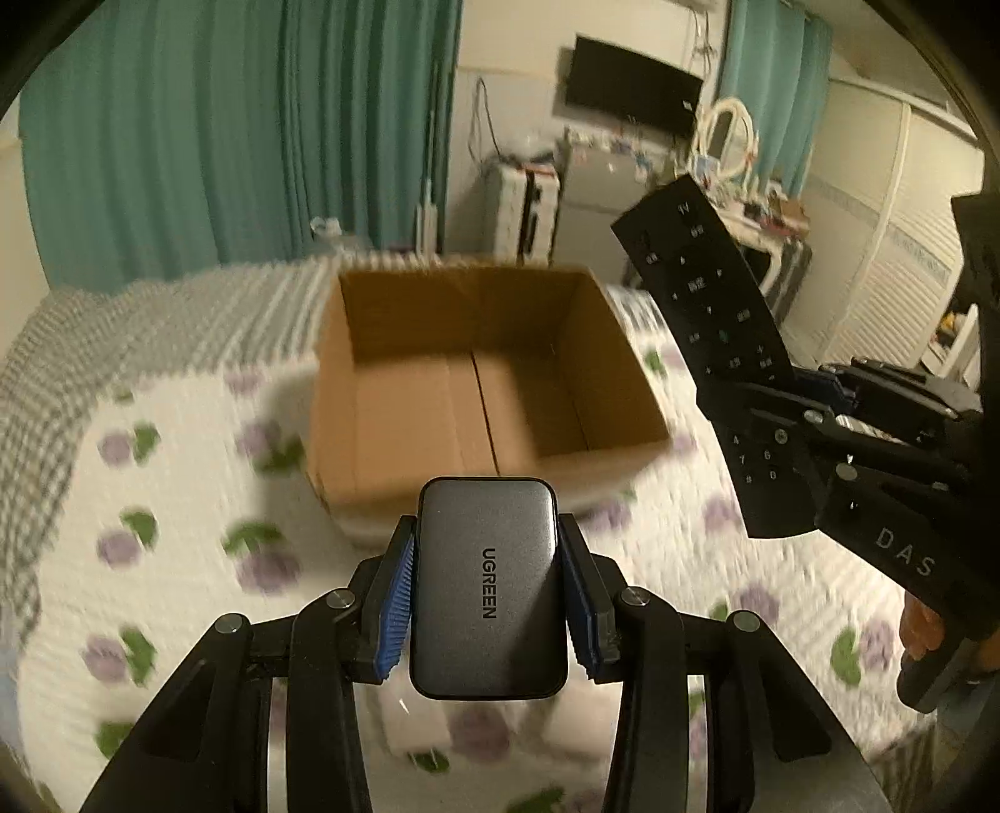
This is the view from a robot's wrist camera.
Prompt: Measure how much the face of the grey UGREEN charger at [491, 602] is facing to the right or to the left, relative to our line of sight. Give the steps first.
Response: Normal (right, down, forward): (-0.01, -0.61, -0.79)
Result: 1 degree left.

